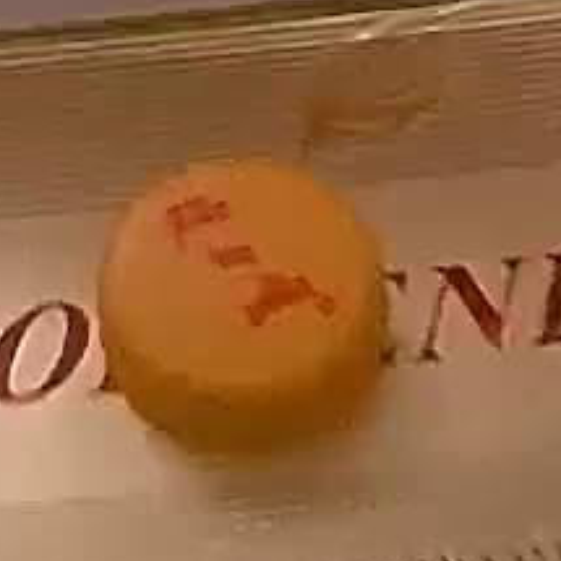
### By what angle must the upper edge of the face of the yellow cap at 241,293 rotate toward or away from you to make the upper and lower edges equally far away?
Turn it 22° toward me.

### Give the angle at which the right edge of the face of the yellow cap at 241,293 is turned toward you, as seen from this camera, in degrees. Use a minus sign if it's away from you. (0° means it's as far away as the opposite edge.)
5

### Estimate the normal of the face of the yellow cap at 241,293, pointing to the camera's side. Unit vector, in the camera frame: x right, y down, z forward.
x=-0.06, y=-0.38, z=-0.92

